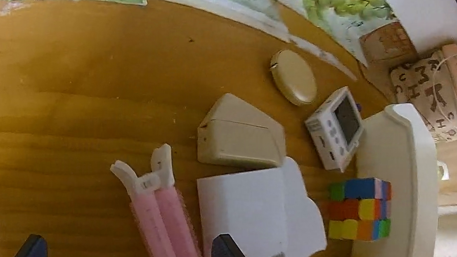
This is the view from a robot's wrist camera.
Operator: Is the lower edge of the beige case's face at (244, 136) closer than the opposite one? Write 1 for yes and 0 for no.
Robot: 1
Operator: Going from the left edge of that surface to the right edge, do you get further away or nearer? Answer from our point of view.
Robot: Further away
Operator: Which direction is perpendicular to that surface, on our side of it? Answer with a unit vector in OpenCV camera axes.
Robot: [0.51, -0.35, -0.79]
